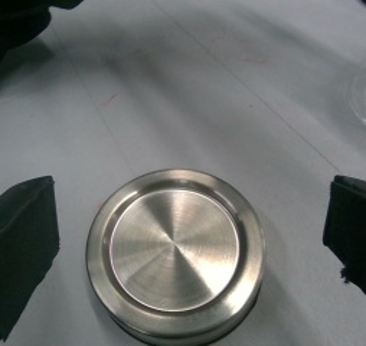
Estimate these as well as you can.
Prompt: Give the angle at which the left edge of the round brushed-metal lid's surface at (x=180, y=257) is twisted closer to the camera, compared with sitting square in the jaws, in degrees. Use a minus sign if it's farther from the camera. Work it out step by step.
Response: Normal (right, down, forward): [-0.06, -0.58, -0.81]
Line between the fingertips: [1.00, 0.01, 0.07]
Result: -7

